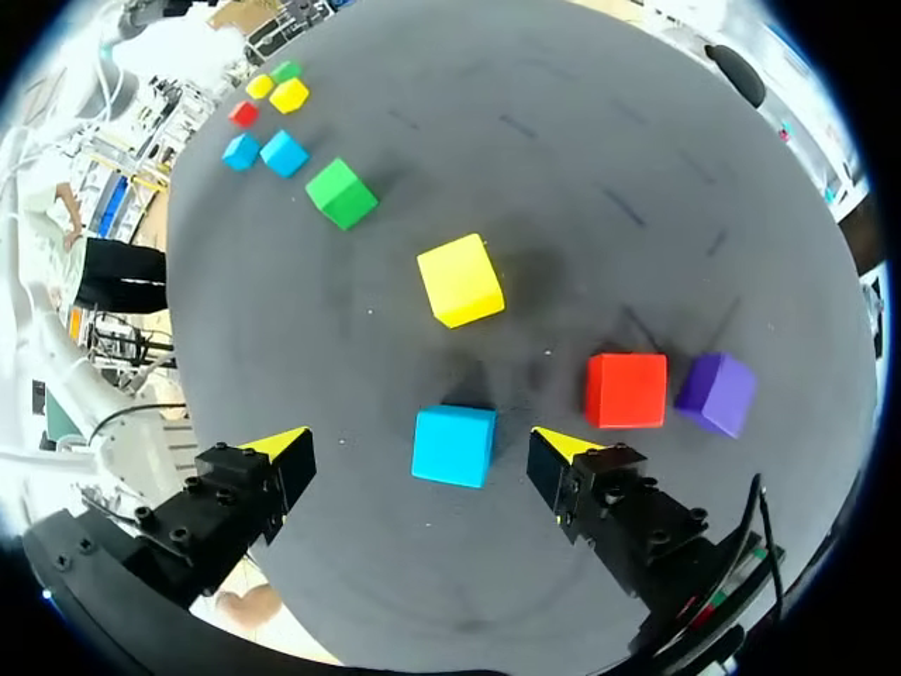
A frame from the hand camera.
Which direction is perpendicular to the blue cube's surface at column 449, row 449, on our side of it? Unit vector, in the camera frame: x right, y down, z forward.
x=-0.22, y=-0.15, z=-0.96
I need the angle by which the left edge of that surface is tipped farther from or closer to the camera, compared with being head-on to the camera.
farther from the camera by 13°
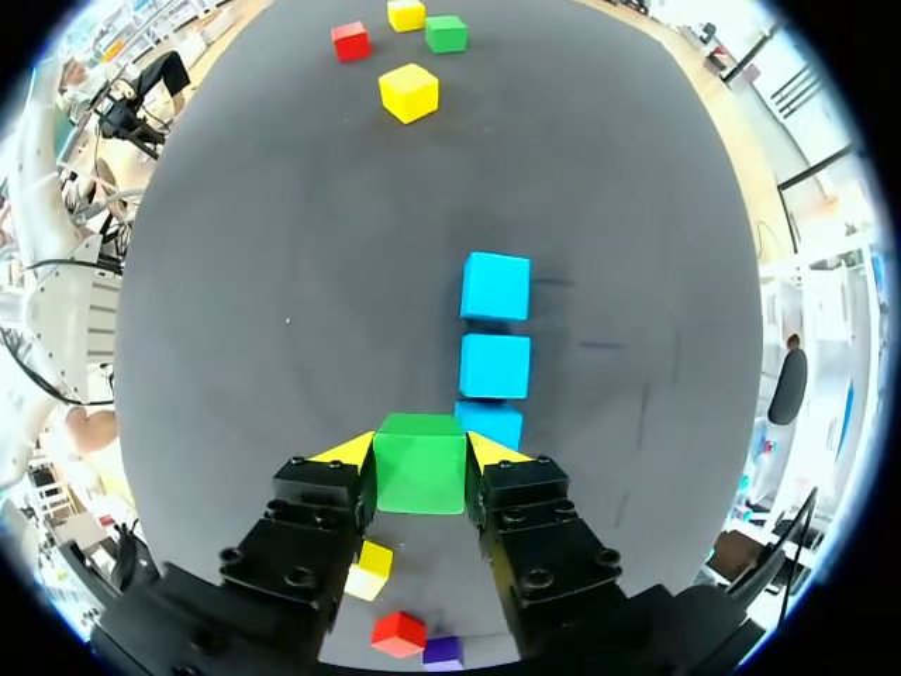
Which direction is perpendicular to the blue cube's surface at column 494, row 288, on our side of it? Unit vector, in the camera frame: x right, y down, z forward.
x=0.05, y=0.00, z=-1.00
